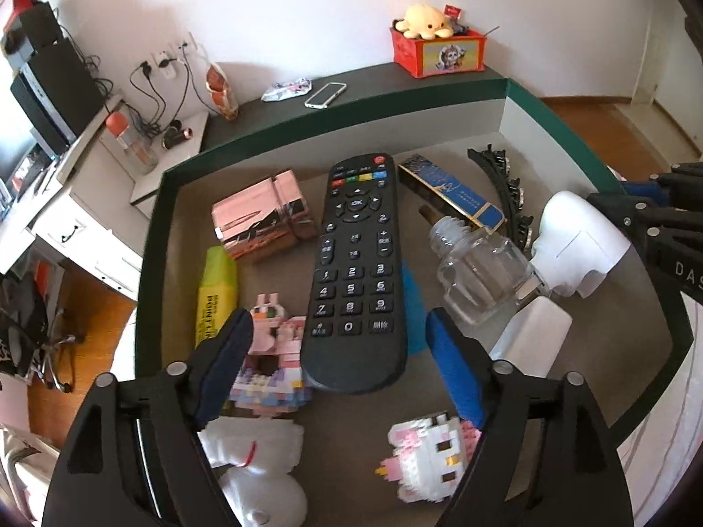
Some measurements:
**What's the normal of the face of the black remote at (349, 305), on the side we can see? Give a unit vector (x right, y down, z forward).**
(-0.28, -0.53, -0.80)

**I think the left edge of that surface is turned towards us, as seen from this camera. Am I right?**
Nope

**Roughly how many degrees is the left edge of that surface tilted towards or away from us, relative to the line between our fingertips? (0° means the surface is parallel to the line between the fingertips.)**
19 deg away from us

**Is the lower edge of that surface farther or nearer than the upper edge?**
Nearer

